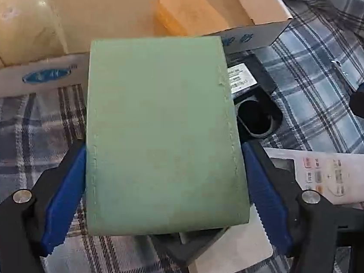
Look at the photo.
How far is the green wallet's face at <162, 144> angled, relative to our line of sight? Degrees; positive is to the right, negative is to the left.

2

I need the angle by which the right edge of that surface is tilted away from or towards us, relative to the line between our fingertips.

2 degrees away.

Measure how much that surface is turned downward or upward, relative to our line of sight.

15 degrees up.

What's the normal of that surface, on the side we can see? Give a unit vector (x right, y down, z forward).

x=0.11, y=-0.29, z=-0.95

